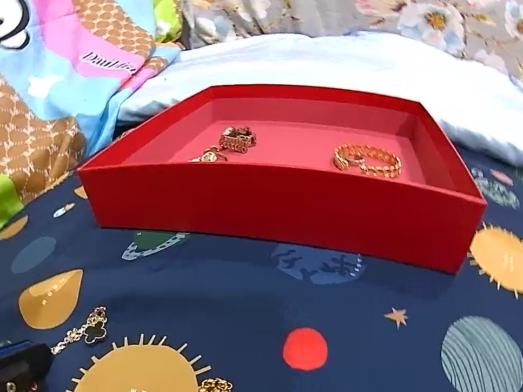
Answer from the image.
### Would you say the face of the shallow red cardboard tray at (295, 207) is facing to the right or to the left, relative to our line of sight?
left

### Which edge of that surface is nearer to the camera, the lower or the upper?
upper

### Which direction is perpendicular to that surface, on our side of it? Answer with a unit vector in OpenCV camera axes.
x=-0.25, y=0.51, z=-0.82

